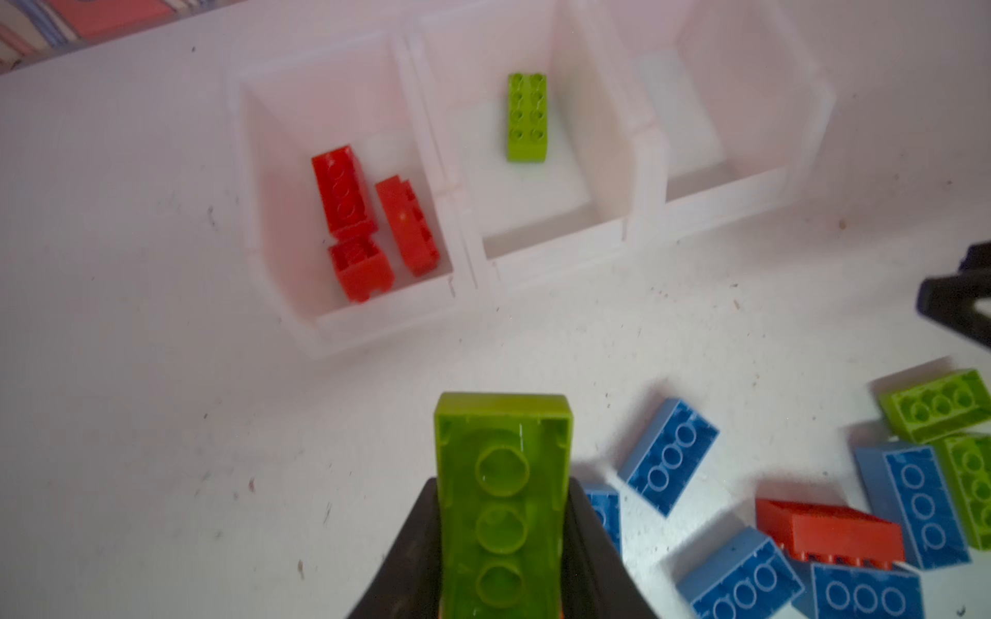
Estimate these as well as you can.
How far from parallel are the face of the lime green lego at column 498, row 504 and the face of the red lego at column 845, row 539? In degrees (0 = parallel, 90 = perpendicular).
19°
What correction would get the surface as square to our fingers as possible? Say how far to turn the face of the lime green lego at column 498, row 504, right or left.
turn it 1° right
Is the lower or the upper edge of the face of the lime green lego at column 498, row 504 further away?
lower
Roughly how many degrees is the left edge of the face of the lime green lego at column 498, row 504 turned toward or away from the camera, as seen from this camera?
0°
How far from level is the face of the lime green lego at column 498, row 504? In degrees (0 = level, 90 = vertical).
20°
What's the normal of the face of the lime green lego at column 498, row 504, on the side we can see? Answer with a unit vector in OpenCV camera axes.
[-0.01, 0.14, -0.99]
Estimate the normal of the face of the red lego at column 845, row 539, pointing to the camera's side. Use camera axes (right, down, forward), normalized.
[-0.03, -0.19, -0.98]
